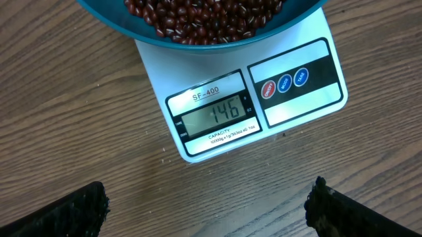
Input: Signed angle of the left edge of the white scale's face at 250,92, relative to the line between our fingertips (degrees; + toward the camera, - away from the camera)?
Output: 0
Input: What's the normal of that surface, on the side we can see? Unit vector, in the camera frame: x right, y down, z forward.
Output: x=-0.01, y=0.12, z=-0.99
